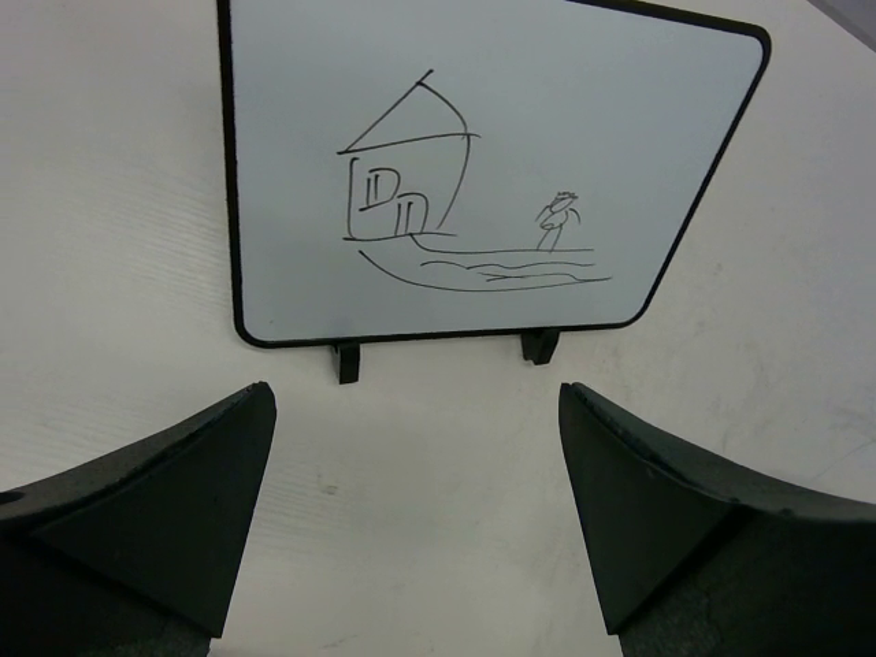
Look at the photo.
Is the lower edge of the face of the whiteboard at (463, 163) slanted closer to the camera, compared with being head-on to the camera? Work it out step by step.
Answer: Normal (right, down, forward): x=0.30, y=0.60, z=-0.74
Result: Nope.
